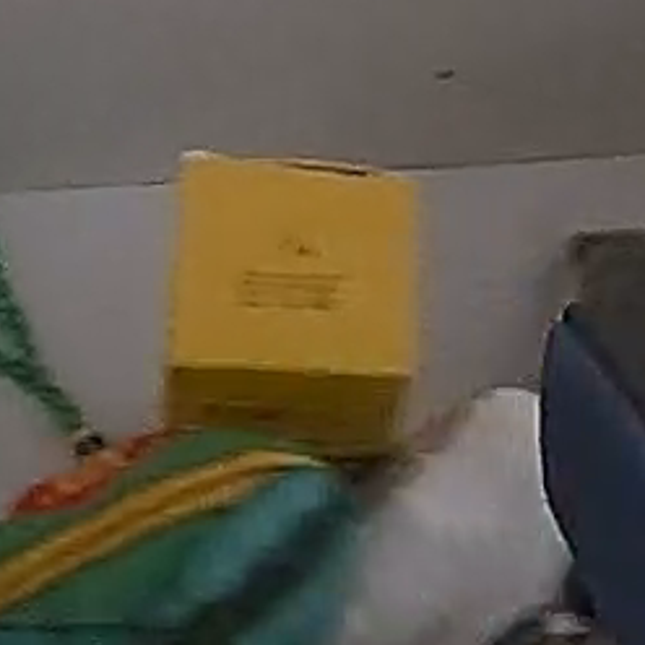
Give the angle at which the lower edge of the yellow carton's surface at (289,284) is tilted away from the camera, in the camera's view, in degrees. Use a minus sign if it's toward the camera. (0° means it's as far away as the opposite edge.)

-23

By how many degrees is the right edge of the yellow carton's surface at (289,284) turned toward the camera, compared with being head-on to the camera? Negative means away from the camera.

-6

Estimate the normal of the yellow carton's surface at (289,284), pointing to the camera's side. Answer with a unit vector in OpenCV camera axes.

(0.10, -0.37, -0.92)

